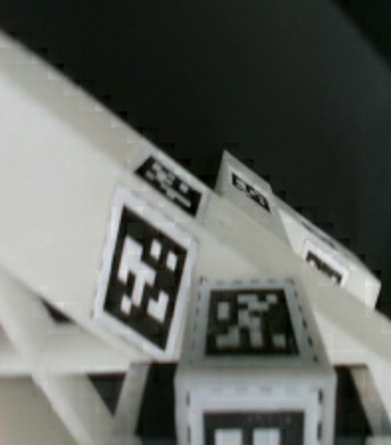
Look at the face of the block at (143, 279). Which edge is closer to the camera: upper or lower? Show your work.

Normal (right, down, forward): x=-0.10, y=0.23, z=-0.97
Result: Upper

